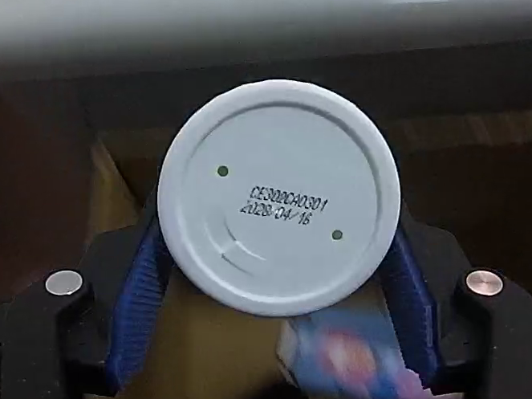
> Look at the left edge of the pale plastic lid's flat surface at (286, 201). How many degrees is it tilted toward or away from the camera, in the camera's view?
0 degrees
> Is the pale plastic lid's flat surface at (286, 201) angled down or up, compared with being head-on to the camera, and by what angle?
1 degree up
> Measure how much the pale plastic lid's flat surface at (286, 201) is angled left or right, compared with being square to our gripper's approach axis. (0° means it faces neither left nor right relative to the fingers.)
1 degree left
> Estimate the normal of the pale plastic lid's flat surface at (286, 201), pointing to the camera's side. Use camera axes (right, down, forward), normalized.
x=-0.03, y=-0.03, z=-1.00
